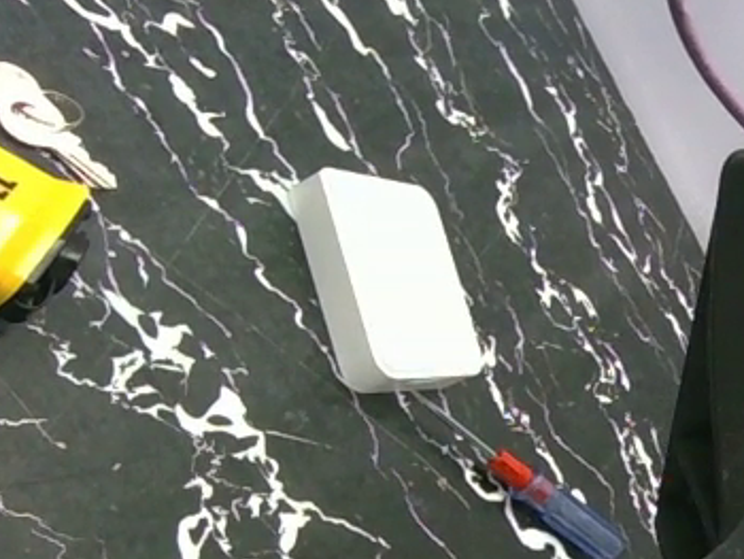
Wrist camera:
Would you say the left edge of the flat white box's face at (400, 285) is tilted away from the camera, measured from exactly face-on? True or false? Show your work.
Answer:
Normal (right, down, forward): (0.64, -0.37, -0.67)
Result: false
